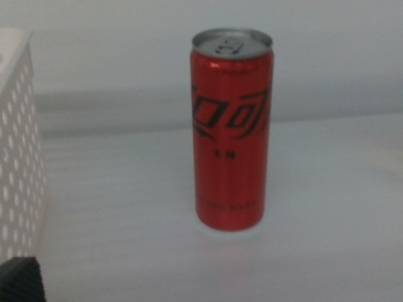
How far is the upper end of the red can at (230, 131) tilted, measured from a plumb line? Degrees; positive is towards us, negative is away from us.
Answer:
-1
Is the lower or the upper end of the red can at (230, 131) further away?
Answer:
Lower.
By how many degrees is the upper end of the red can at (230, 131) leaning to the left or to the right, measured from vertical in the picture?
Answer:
Right by 1°.
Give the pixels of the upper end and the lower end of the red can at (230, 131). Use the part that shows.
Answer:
(232, 28) and (228, 231)
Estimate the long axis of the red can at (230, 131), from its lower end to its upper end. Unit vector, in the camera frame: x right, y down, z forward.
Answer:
[-0.02, -0.86, -0.52]
